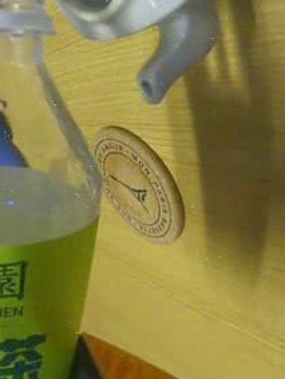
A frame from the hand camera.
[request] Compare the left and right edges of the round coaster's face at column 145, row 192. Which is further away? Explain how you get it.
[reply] Normal (right, down, forward): (-0.73, 0.50, -0.46)
Result: the left edge
